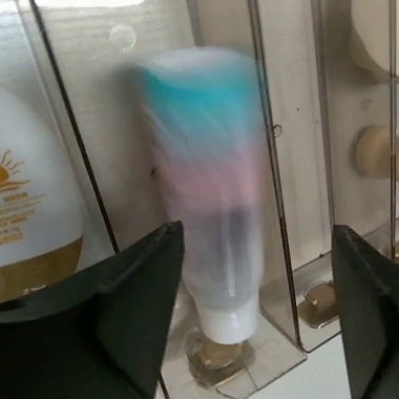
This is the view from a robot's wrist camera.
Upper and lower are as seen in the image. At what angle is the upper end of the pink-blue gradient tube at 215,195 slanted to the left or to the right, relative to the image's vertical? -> To the left by 8°
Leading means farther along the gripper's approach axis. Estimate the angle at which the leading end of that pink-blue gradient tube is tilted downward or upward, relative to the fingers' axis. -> Upward by 66°
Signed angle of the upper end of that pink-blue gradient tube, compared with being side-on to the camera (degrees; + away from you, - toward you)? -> -31
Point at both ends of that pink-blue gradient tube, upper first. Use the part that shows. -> 195,48 and 237,342
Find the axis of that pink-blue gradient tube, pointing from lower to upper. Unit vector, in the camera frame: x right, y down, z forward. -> (-0.14, -0.87, -0.46)
